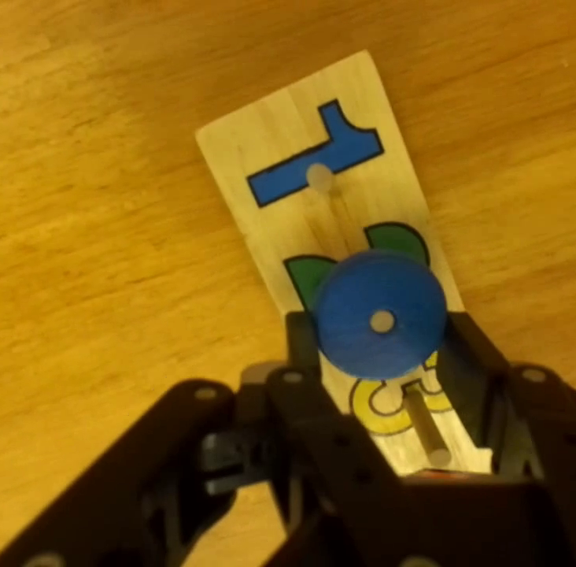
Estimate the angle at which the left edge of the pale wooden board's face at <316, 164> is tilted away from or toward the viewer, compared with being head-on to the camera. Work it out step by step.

Normal (right, down, forward): (0.05, 0.31, -0.95)
Result: Toward by 5 degrees.

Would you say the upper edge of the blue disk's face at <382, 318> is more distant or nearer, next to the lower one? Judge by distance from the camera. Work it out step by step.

Normal (right, down, forward): (-0.02, 0.11, -0.99)
Result: Nearer.

